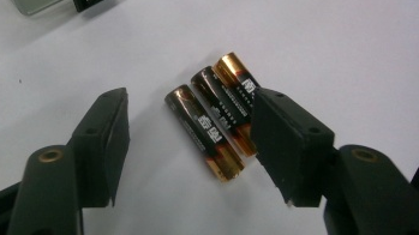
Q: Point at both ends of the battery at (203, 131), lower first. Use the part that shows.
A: (234, 177) and (175, 89)
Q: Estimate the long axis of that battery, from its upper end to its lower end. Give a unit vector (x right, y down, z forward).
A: [0.56, 0.83, -0.01]
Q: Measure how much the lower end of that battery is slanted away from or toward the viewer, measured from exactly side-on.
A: 2 degrees away
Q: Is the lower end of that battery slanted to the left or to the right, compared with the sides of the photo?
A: Right
